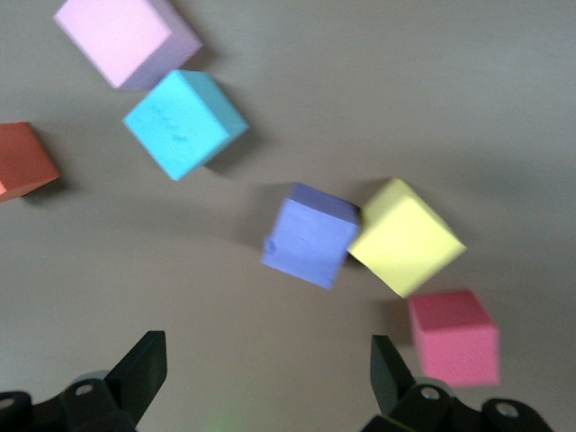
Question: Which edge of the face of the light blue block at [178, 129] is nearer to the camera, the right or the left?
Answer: right

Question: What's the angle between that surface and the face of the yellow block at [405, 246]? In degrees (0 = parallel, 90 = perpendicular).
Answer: 1 degree

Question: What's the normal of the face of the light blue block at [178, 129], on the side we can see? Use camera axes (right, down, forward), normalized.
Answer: [-0.13, 0.34, -0.93]

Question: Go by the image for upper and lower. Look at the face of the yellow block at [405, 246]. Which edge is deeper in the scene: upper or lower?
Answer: lower

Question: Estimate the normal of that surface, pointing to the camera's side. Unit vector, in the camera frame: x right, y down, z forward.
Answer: [-0.14, 0.32, -0.94]

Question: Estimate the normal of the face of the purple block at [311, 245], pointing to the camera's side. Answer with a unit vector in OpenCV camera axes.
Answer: [-0.15, 0.31, -0.94]

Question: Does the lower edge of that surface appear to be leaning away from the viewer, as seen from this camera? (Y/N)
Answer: Y

